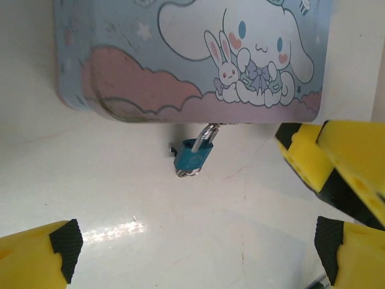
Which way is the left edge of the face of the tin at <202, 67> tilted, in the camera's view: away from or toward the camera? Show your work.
Normal (right, down, forward): (0.62, 0.11, -0.77)
Result: Toward
